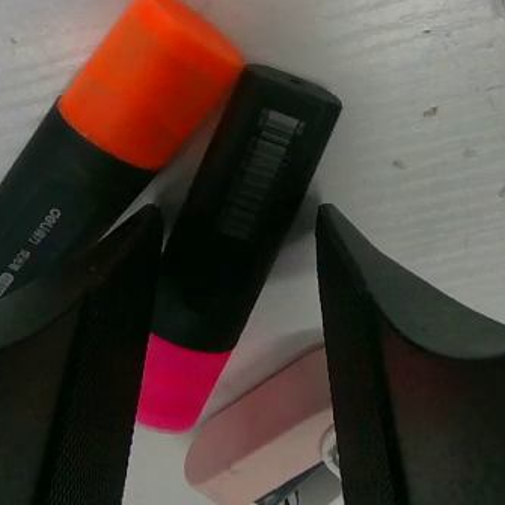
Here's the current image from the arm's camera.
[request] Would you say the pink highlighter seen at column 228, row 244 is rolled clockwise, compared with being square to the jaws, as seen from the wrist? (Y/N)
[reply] Y
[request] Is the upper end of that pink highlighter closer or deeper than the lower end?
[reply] Closer.
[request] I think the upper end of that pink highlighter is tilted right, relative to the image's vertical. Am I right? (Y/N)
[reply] Y
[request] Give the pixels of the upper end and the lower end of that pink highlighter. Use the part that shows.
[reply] column 292, row 75 and column 157, row 430
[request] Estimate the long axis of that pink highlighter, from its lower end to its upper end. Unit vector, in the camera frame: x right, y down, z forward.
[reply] [0.34, -0.84, -0.42]
